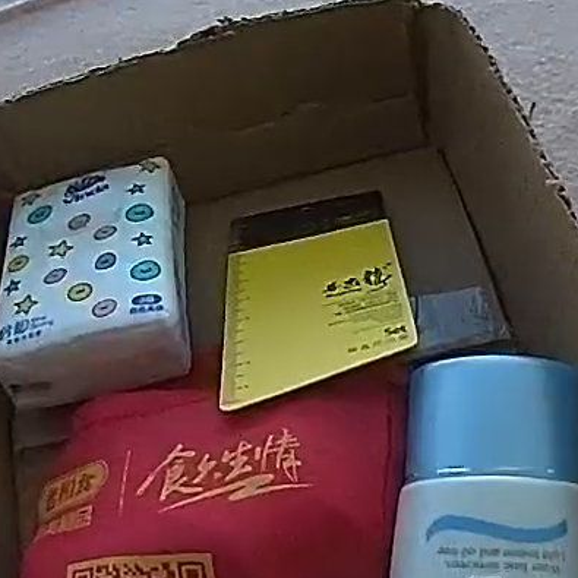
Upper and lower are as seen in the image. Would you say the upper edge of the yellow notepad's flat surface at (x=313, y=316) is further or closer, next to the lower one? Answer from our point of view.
Further.
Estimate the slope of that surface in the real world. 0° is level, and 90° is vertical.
24°.
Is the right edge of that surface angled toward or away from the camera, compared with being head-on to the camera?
Toward.
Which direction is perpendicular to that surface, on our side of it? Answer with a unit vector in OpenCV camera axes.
(-0.27, -0.81, -0.52)
